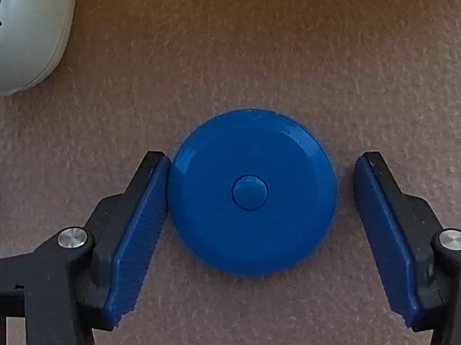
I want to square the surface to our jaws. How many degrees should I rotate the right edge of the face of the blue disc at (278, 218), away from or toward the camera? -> turn it 1 degree away from the camera
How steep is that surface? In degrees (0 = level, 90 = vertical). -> 5 degrees
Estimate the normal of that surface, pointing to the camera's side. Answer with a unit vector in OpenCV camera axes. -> [-0.09, 0.02, -1.00]
